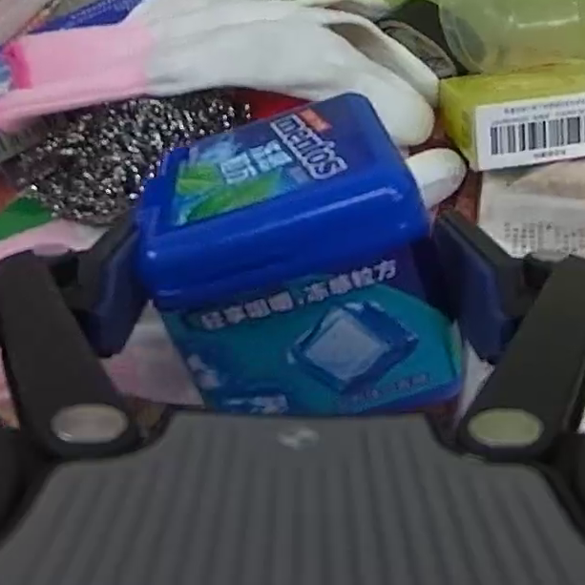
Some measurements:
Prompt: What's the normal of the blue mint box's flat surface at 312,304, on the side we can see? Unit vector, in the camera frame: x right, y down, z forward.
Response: x=0.04, y=0.52, z=-0.85

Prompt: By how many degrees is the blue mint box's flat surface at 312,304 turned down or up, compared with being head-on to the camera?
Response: down by 32°

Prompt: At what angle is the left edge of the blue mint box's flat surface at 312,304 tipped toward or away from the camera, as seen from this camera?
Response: toward by 4°

